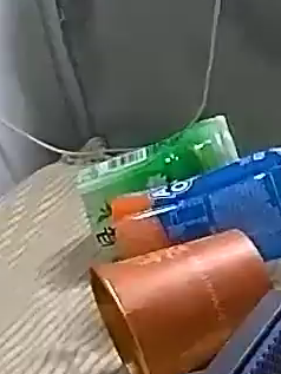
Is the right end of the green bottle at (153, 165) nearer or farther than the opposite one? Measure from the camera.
nearer

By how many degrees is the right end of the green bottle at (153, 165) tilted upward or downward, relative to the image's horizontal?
20 degrees up

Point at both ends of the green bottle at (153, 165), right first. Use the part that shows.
(233, 136) and (74, 195)

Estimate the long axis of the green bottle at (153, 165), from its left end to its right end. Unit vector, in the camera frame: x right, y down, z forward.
[0.93, -0.33, -0.17]

